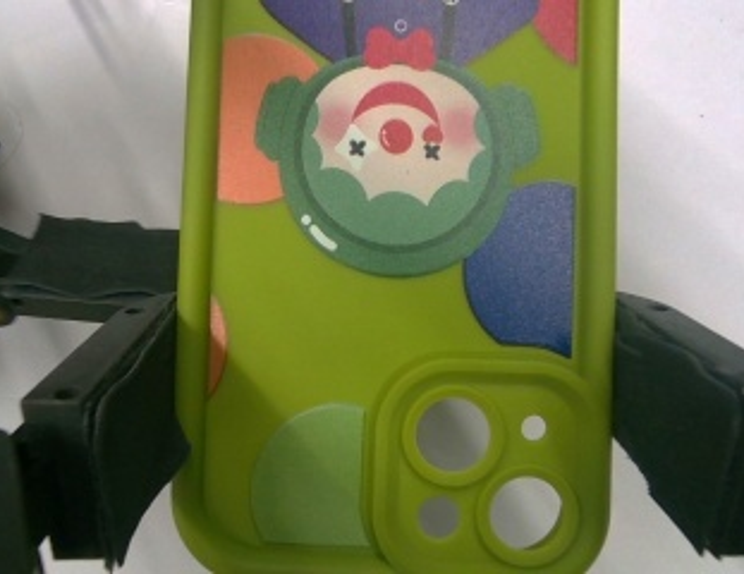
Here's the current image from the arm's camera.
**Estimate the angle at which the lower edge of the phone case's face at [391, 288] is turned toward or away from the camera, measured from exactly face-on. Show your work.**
Normal (right, down, forward): (0.01, 0.02, -1.00)
Result: Away from the camera by 1°.

